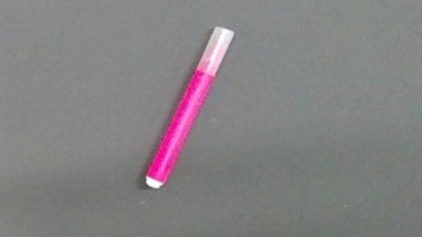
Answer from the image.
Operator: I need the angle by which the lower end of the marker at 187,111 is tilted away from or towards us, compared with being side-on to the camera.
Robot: 4 degrees towards us
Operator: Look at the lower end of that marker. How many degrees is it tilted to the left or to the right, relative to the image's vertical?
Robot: 25 degrees to the left
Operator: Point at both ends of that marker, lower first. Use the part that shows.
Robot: 151,187 and 225,28
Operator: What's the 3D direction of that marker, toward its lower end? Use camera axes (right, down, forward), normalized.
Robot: (-0.39, 0.92, -0.07)
